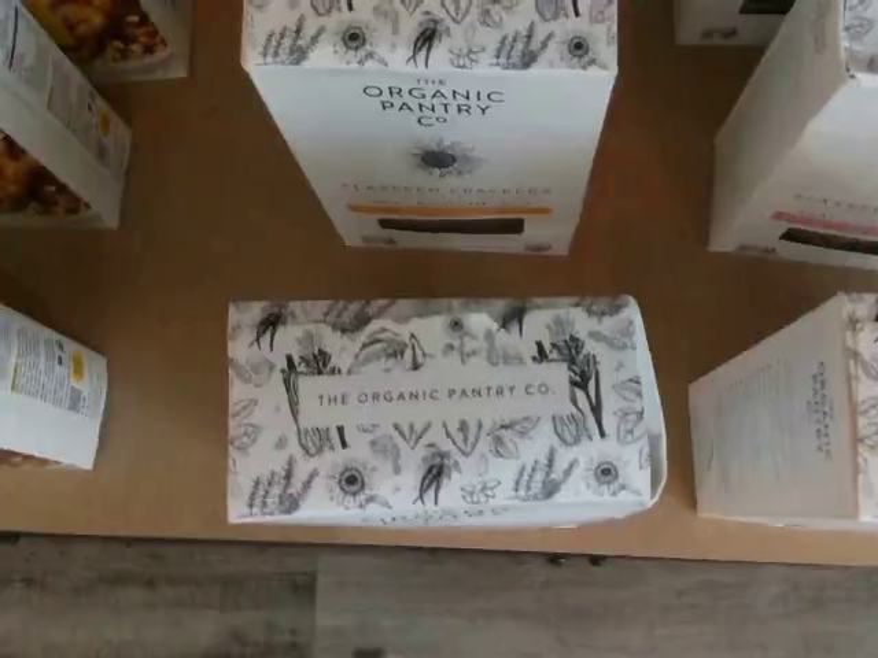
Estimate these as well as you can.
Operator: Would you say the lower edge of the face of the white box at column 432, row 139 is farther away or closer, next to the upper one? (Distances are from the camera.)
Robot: farther away
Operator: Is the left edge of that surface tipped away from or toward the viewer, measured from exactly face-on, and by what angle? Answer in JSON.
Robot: {"direction": "away", "degrees": 6}
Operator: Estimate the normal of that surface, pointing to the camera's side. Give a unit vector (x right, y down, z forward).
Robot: [-0.04, 0.97, -0.24]
